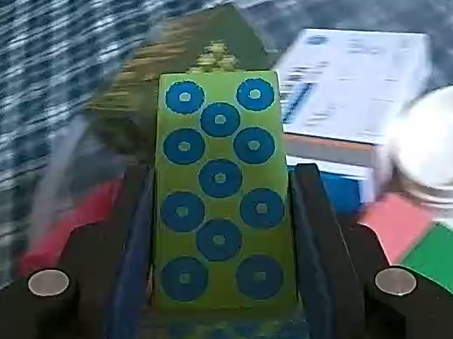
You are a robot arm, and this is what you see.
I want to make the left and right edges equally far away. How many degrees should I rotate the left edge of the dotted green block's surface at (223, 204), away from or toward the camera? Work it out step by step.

Normal (right, down, forward): [0.00, -0.38, -0.93]
Result: 0 degrees

